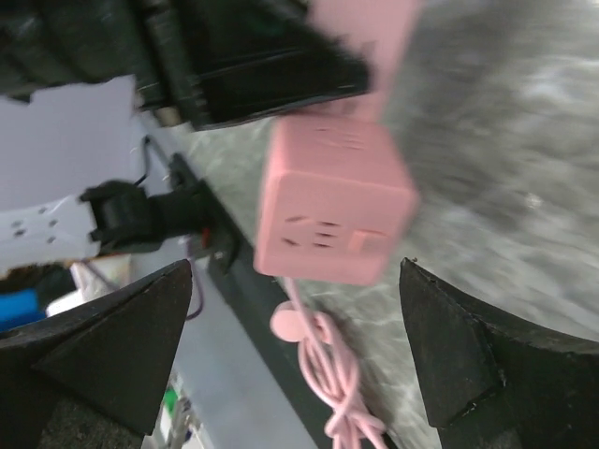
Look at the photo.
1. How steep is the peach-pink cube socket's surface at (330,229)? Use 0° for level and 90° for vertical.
53 degrees
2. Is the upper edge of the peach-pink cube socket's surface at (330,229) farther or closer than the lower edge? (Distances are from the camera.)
Closer
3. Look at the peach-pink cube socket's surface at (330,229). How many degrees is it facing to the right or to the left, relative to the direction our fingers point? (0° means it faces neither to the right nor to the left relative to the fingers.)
2 degrees to the right
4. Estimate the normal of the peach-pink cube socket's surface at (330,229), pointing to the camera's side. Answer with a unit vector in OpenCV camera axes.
[0.00, 0.60, -0.80]
